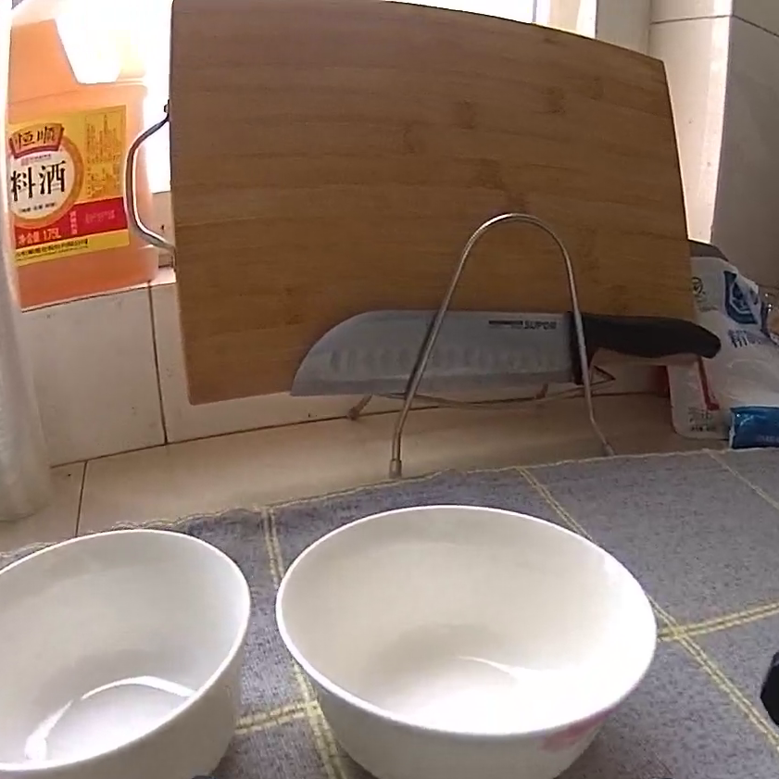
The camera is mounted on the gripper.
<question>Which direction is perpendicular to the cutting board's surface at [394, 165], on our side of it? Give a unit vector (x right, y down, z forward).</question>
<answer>[0.37, -0.01, -0.93]</answer>
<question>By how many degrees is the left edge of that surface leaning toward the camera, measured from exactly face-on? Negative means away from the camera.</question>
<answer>23</answer>
